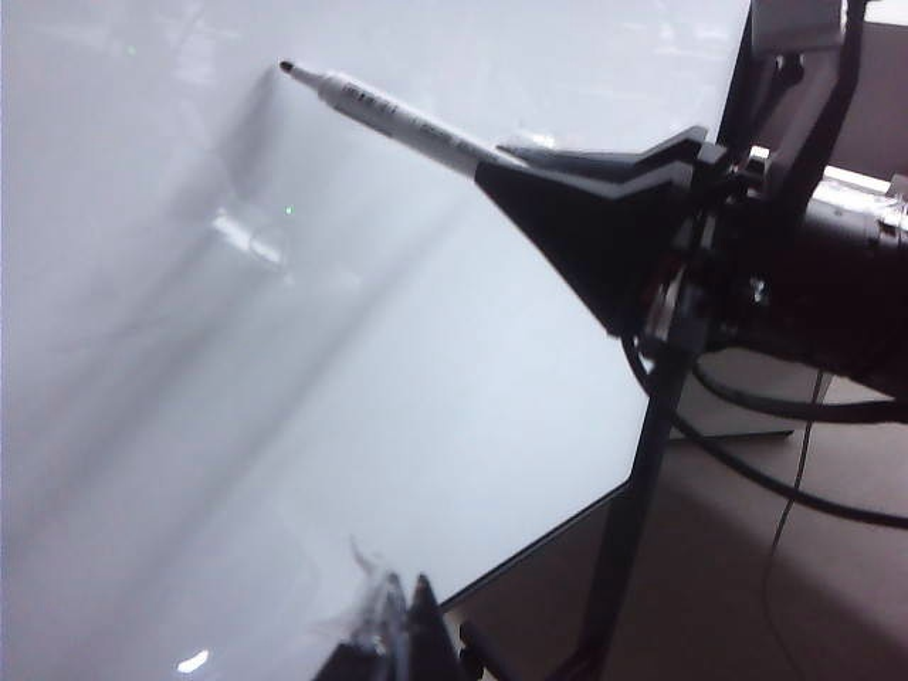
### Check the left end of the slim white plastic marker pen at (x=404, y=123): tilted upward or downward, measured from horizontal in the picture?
Up

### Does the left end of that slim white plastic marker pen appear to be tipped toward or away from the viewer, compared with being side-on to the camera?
Away

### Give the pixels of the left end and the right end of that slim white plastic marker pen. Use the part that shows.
(x=280, y=62) and (x=517, y=178)

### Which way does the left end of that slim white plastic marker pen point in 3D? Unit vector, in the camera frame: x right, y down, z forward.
x=-0.86, y=-0.47, z=0.20

